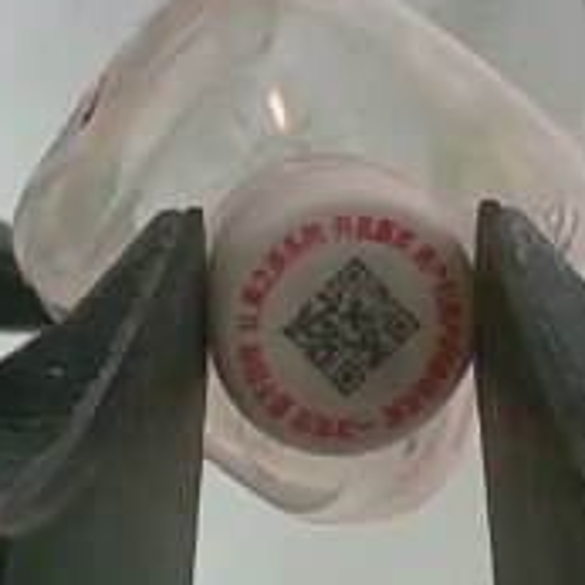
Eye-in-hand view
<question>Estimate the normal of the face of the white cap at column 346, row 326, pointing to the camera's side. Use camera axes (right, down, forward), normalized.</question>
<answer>x=0.14, y=0.11, z=-0.98</answer>
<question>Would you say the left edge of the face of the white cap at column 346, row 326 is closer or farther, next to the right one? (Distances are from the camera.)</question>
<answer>closer</answer>
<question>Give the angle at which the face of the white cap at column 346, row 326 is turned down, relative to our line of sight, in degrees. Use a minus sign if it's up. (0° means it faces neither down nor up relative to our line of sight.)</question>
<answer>8</answer>
